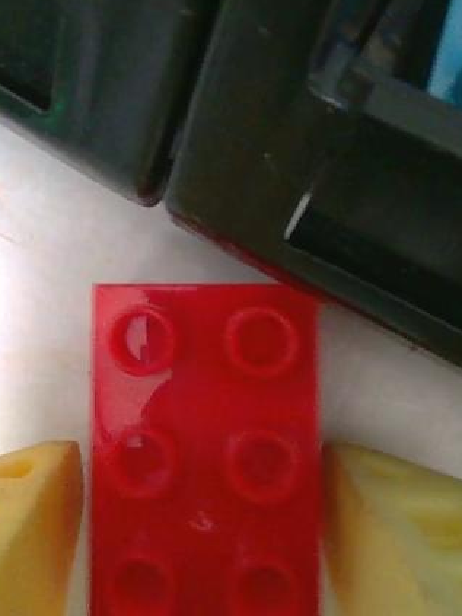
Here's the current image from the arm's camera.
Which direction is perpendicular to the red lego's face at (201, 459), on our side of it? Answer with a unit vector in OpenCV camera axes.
x=0.02, y=0.04, z=-1.00
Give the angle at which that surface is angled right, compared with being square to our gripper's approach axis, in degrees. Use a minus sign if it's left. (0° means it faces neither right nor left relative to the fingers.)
-2
